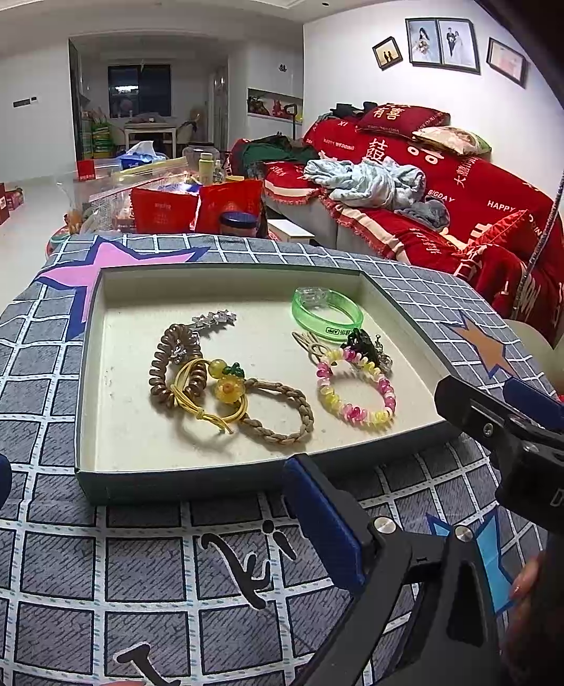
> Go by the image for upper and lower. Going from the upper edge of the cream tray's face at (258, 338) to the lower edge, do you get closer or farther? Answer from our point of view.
closer
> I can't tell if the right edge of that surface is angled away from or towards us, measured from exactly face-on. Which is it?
away from us
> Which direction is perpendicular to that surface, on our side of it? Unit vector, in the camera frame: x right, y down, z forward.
(0.23, -0.78, -0.59)
